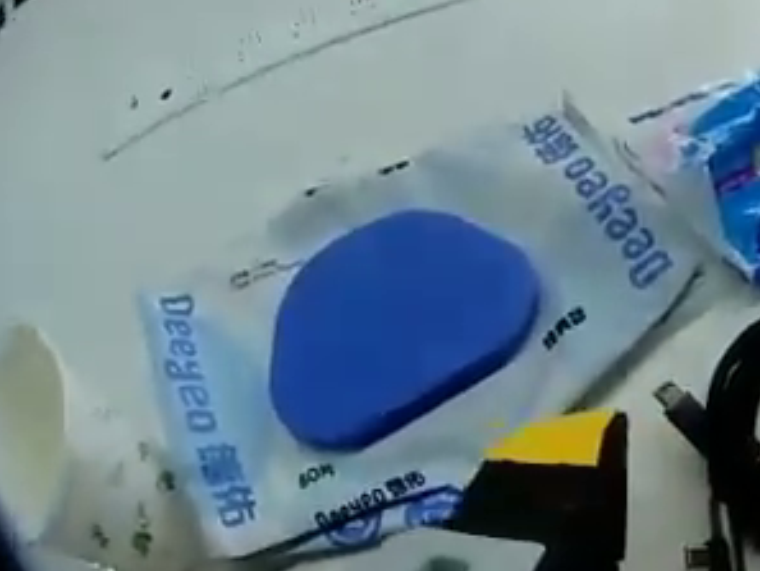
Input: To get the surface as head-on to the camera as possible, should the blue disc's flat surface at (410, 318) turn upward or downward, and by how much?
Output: Turn it down by 25 degrees.
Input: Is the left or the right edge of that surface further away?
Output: Left.
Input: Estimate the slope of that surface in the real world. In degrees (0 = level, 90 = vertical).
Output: 3 degrees.
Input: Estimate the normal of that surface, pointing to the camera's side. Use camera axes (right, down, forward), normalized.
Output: [-0.31, -0.47, -0.83]
